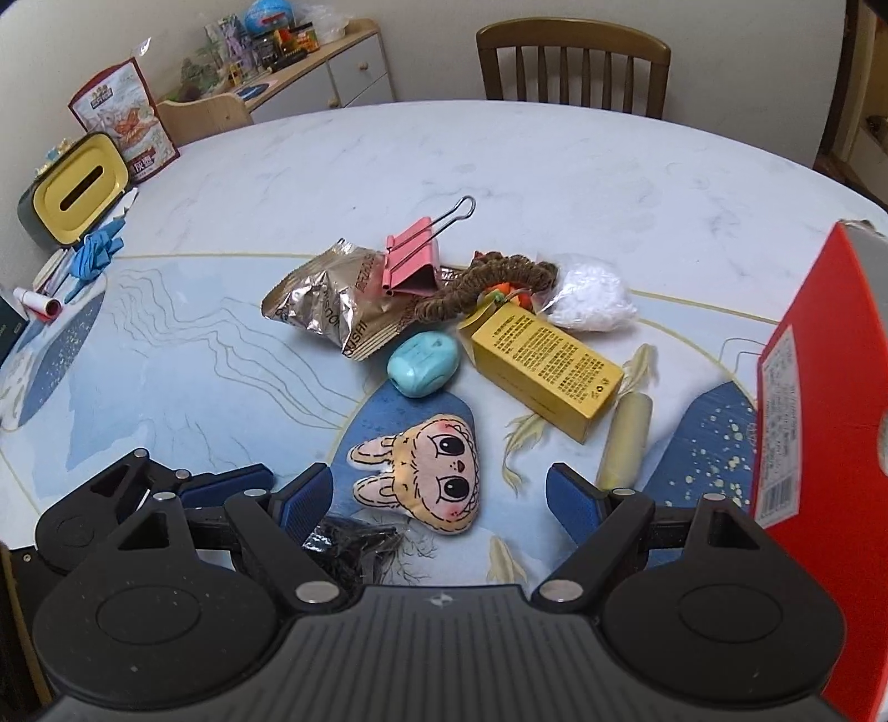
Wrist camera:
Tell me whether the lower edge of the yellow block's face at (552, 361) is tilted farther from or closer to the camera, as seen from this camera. Closer.
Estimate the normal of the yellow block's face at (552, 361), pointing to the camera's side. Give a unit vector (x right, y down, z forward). [-0.18, -0.53, -0.83]
